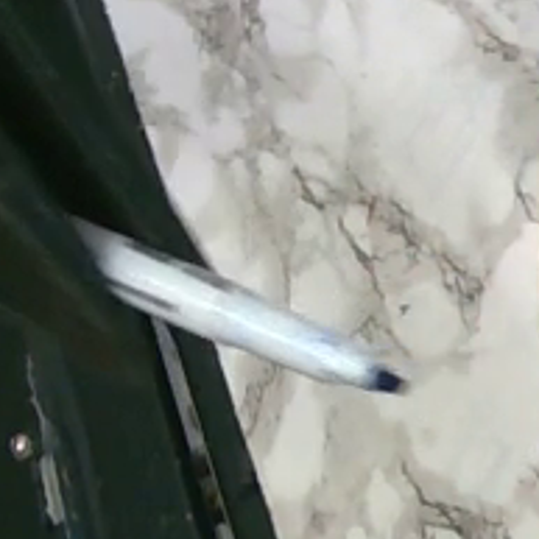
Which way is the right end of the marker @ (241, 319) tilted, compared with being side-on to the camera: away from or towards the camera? towards the camera
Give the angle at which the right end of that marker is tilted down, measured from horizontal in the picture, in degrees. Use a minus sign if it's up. 23
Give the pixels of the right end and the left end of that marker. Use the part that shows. (402, 389) and (63, 242)
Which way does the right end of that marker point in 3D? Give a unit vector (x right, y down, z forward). (0.71, 0.30, -0.63)
